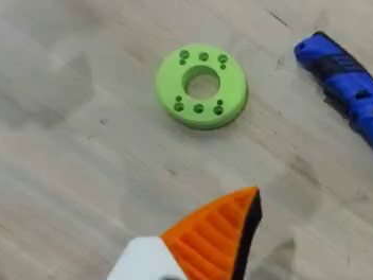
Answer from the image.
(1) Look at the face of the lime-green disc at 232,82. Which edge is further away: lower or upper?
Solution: Upper.
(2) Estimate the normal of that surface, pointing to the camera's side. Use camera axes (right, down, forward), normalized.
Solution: x=-0.19, y=-0.30, z=-0.94
